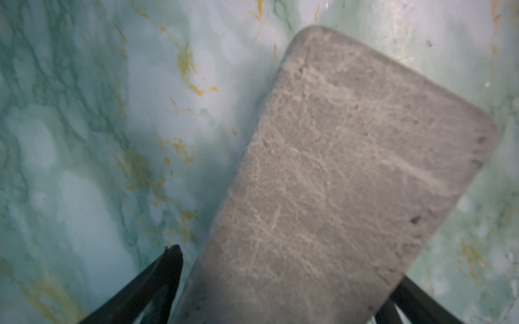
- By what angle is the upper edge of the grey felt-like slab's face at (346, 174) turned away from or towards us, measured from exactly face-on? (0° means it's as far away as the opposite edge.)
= Towards by 16°.
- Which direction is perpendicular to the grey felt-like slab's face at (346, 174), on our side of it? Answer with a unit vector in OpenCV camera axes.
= x=-0.15, y=0.21, z=-0.97
